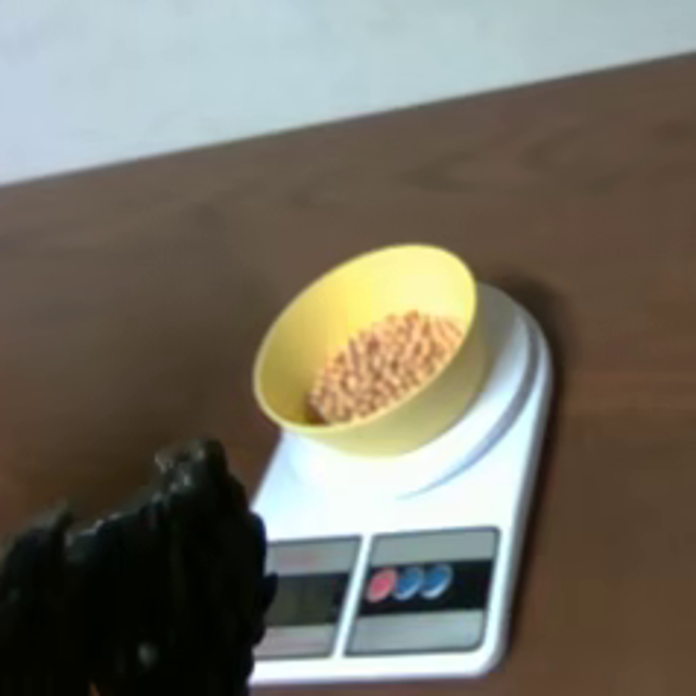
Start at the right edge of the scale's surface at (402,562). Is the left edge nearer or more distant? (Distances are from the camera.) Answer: More distant.
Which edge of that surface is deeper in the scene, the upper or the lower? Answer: The upper edge.
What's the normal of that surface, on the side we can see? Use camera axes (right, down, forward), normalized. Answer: x=-0.47, y=-0.57, z=-0.67
